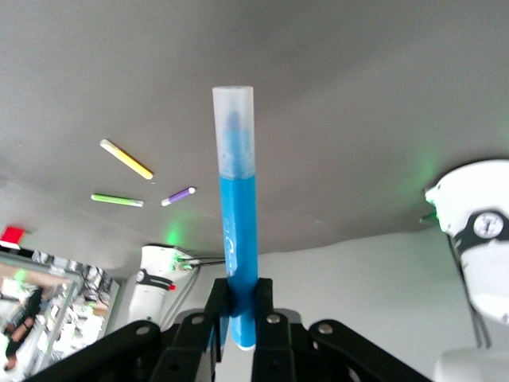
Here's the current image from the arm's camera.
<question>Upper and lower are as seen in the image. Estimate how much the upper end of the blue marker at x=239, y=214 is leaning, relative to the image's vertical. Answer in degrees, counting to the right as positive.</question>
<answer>-3</answer>
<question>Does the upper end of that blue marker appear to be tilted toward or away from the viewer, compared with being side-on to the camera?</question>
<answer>toward the viewer</answer>
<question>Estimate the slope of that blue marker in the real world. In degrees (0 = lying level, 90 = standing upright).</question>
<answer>39°</answer>
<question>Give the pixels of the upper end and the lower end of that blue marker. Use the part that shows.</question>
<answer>x=233, y=87 and x=245, y=349</answer>
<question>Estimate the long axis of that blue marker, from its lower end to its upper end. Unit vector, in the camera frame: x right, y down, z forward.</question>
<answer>x=-0.02, y=-0.92, z=-0.38</answer>
